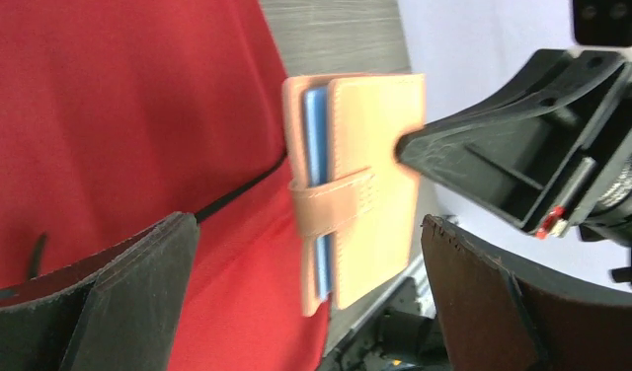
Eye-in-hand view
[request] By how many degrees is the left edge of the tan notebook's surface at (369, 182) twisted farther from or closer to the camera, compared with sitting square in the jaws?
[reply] Closer to the camera by 42°.
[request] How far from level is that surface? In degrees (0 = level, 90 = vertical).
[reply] 17°.
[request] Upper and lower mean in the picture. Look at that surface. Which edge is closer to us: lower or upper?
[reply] The upper edge.
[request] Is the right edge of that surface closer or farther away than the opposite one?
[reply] Farther away.
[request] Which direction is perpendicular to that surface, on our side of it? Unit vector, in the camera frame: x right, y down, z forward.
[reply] (0.68, 0.19, -0.71)
